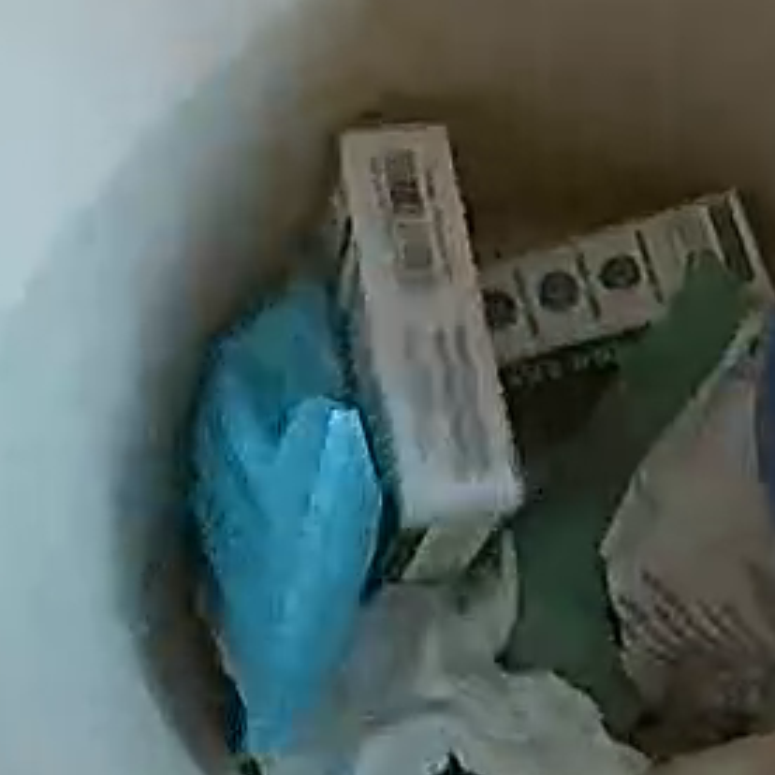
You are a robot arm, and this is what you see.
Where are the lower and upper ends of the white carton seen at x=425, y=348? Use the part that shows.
x=473, y=571 and x=376, y=124
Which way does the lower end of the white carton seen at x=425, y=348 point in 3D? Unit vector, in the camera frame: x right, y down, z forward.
[0.19, 0.93, -0.30]
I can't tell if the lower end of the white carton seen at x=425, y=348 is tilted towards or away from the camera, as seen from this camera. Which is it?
towards
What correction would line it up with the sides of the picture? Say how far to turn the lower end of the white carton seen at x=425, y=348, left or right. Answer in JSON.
{"turn": "left", "degrees": 12}
